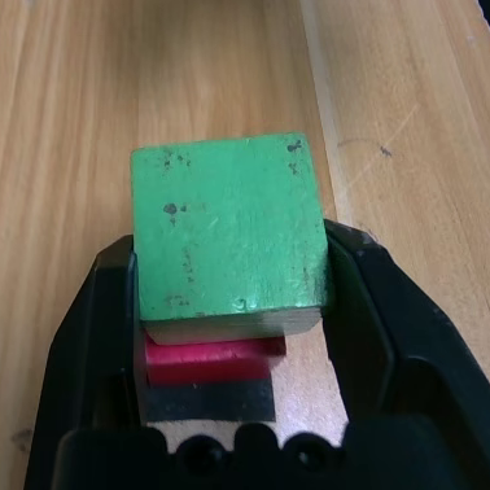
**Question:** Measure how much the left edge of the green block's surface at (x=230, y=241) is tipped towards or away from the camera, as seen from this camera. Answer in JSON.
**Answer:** {"direction": "towards", "degrees": 2}

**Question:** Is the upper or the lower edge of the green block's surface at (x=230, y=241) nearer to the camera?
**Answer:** The lower edge.

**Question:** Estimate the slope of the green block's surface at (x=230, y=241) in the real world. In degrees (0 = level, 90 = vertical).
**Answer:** 9 degrees.

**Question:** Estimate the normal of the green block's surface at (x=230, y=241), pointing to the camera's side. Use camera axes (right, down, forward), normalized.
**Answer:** x=0.06, y=-0.30, z=-0.95

